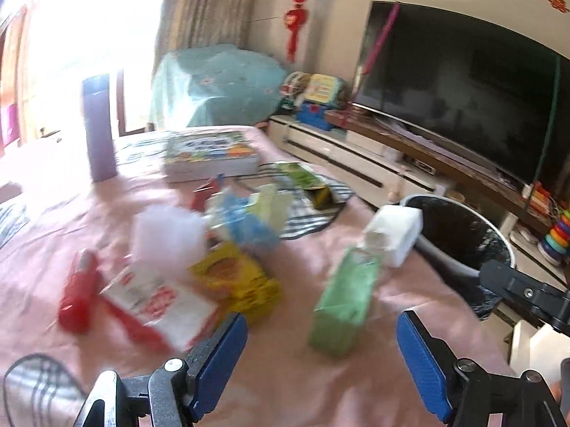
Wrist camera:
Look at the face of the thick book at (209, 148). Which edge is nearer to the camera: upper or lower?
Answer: lower
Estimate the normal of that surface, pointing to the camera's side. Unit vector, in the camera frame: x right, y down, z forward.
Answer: (0.12, -0.84, -0.53)
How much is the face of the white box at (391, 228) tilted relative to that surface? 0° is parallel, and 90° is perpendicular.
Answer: 26 degrees
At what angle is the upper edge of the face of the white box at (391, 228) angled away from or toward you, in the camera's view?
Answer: 52 degrees away
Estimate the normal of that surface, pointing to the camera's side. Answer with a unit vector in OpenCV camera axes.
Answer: (-0.33, -0.81, -0.48)
